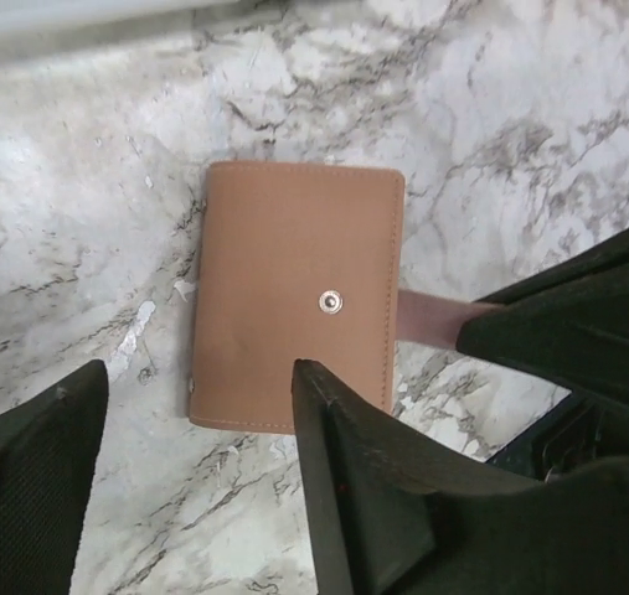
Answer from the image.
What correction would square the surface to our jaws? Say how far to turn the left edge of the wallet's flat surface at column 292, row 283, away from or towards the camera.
Turn it 6° towards the camera

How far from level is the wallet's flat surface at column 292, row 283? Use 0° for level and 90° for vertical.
40°

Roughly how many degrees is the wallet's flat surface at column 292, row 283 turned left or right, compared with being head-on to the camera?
2° right

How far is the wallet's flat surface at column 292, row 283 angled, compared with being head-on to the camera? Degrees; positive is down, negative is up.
-2

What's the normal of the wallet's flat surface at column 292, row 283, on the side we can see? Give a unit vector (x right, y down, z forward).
x=0.07, y=-0.01, z=-1.00

